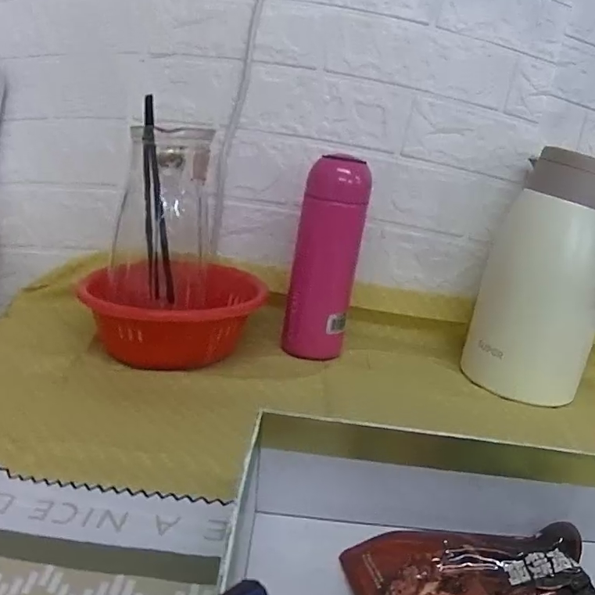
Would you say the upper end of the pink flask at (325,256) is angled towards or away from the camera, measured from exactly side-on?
Towards
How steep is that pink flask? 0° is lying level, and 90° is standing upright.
87 deg
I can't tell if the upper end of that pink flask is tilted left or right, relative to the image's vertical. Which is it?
Right
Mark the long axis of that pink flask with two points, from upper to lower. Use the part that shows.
(346,154) and (308,359)
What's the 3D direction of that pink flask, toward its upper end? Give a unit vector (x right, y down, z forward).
[0.14, -0.96, -0.23]
